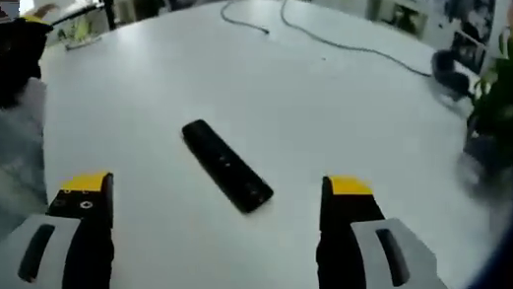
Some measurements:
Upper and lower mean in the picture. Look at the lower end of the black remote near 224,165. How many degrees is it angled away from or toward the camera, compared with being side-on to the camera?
29 degrees toward
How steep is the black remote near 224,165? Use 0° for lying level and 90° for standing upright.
1 degree
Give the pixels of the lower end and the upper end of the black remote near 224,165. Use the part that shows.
260,206 and 189,122
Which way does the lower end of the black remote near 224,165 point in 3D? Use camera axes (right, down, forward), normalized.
x=0.66, y=0.62, z=-0.42
